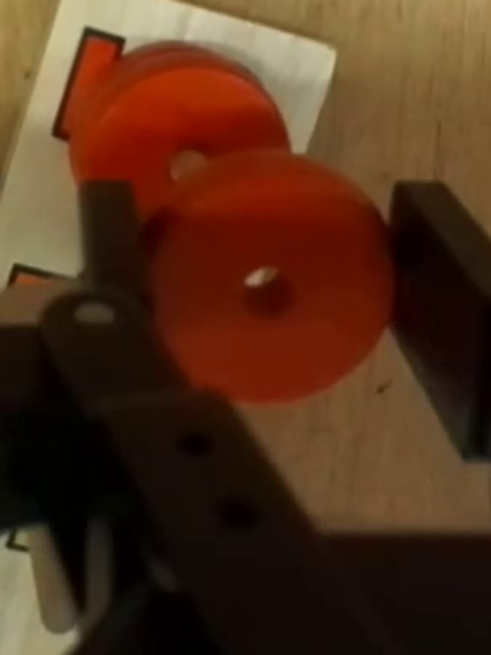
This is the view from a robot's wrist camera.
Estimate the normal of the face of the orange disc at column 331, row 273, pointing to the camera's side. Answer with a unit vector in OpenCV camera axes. x=0.18, y=0.31, z=-0.93
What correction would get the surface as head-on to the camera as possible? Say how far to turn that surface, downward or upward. Turn it up by 16 deg
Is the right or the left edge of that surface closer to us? Left
